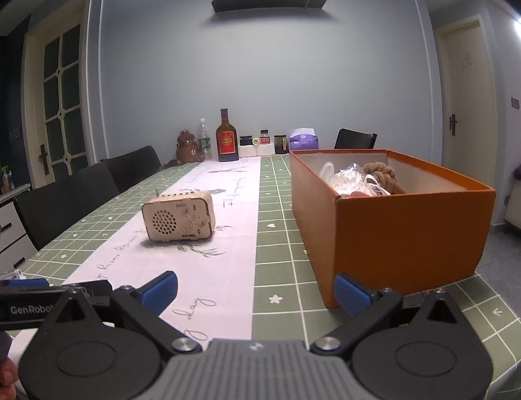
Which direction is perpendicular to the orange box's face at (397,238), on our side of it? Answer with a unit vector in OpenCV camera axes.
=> x=0.03, y=0.32, z=-0.95
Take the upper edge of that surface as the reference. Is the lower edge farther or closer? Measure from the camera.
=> Farther.
